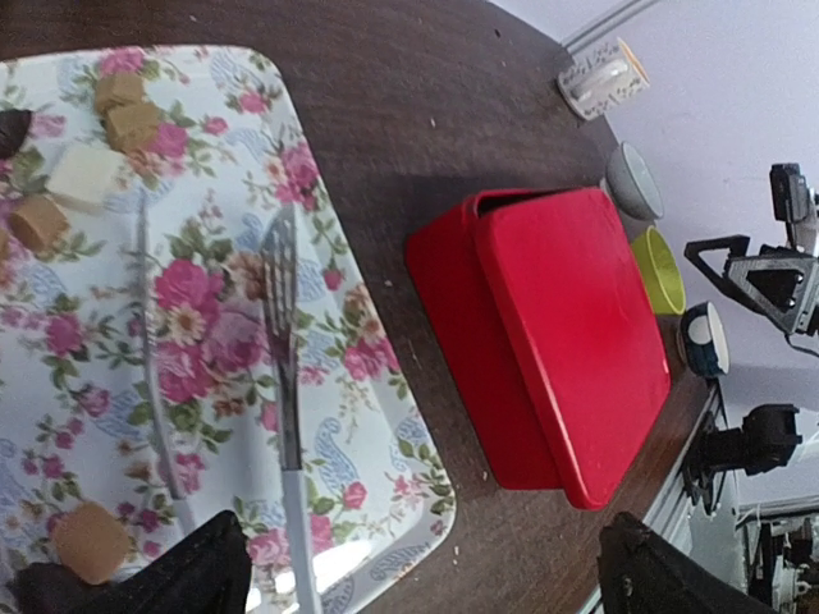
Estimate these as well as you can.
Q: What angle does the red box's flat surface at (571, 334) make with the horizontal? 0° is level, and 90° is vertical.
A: 4 degrees
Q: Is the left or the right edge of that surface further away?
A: right
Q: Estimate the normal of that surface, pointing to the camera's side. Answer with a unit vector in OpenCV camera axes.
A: (0.60, -0.23, -0.77)
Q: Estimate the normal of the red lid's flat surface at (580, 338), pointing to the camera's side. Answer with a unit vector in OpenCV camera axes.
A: (0.59, -0.23, -0.77)
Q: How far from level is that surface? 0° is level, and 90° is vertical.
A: 5 degrees
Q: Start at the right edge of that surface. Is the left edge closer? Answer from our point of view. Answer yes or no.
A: yes
